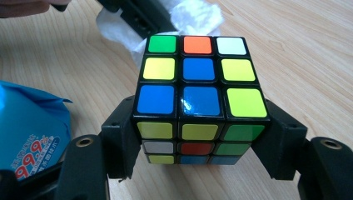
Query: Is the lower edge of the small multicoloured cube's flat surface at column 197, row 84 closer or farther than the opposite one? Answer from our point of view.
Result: Closer
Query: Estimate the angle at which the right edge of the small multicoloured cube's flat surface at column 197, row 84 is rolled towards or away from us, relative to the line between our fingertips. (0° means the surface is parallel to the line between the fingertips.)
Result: 0 deg
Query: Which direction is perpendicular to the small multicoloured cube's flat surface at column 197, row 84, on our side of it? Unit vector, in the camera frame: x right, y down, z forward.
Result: [0.02, -0.59, -0.81]
